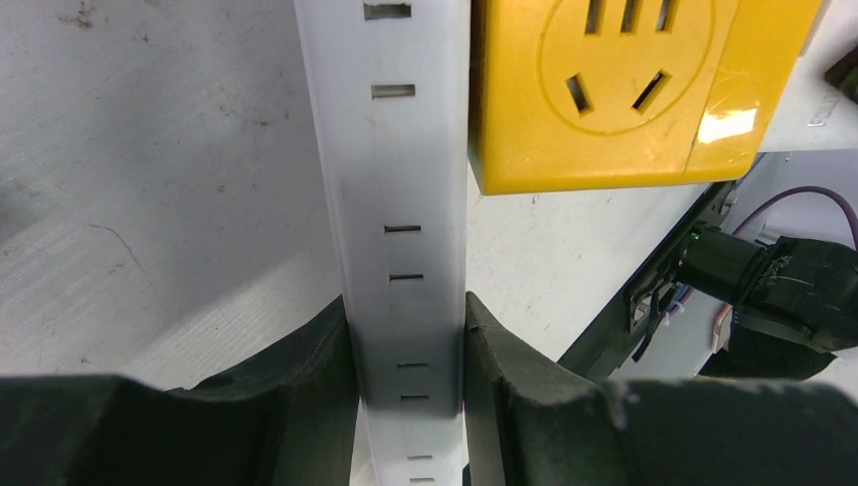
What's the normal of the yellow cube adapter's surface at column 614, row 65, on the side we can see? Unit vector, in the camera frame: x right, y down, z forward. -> x=0.02, y=0.51, z=-0.86
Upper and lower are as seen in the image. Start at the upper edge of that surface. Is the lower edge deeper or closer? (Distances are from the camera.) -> deeper
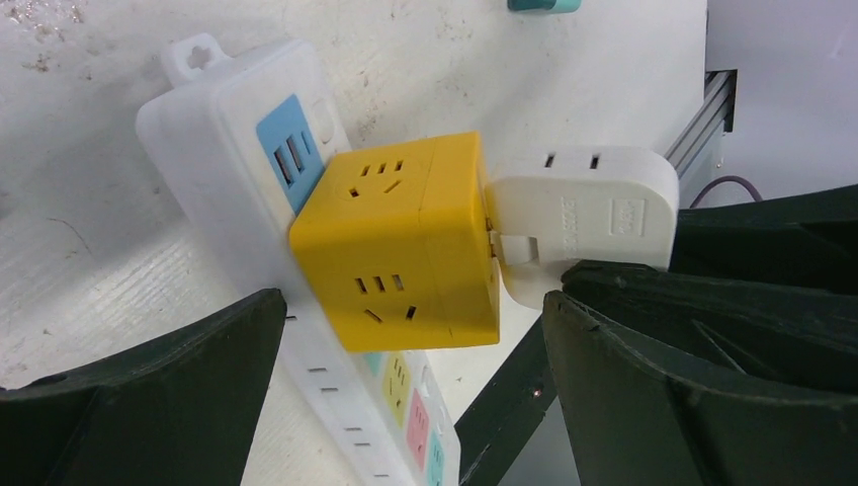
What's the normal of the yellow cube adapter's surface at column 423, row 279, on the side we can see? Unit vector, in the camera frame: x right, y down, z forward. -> x=-0.12, y=0.59, z=-0.80
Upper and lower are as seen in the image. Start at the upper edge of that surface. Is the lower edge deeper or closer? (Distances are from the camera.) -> deeper
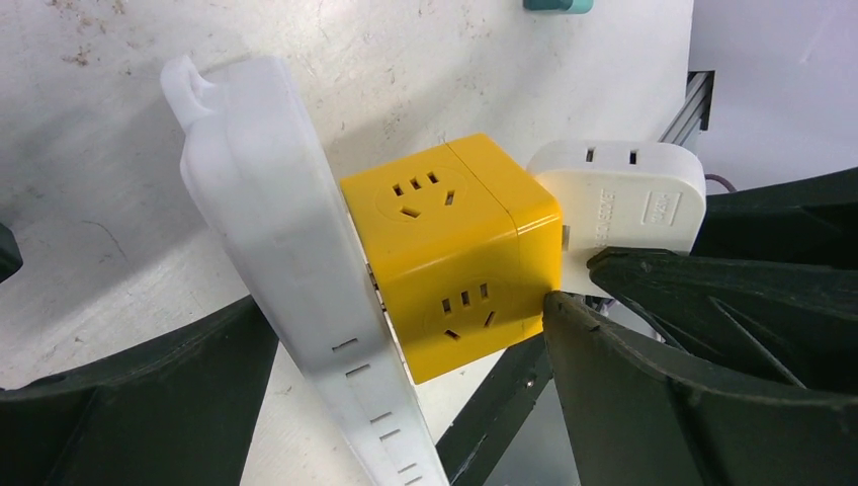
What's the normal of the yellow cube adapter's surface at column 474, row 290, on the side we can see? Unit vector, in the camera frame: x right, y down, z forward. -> x=0.30, y=0.55, z=-0.78
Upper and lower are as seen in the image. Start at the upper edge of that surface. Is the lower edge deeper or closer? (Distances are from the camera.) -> deeper
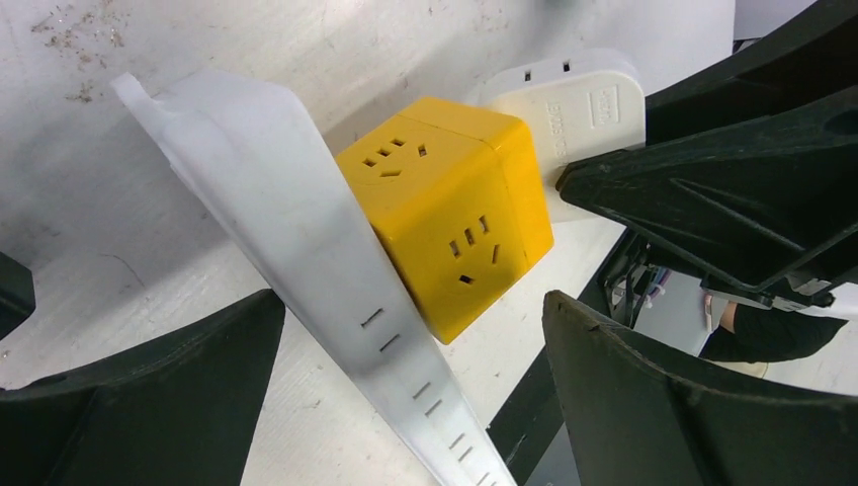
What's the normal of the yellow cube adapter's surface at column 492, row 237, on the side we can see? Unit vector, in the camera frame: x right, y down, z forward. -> x=0.57, y=0.36, z=-0.74
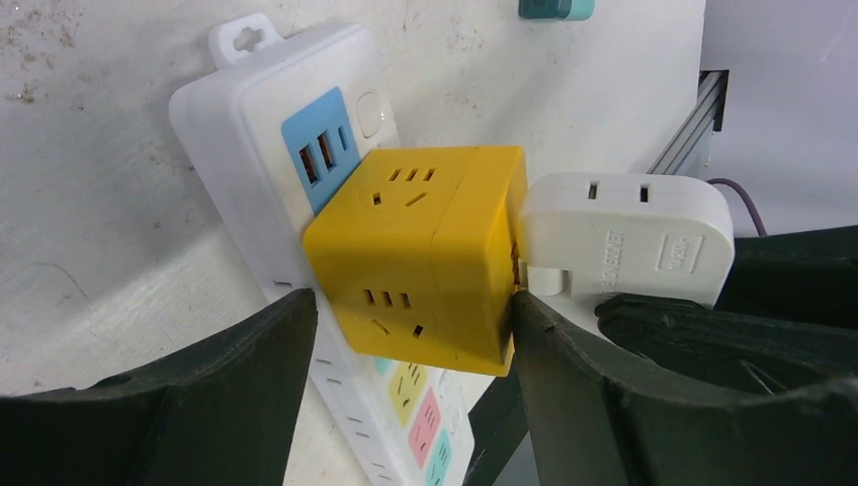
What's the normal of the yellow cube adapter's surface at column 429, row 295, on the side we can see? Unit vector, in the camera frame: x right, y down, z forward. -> x=-0.32, y=0.60, z=-0.73
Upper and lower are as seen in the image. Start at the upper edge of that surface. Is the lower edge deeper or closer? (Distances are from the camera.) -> deeper
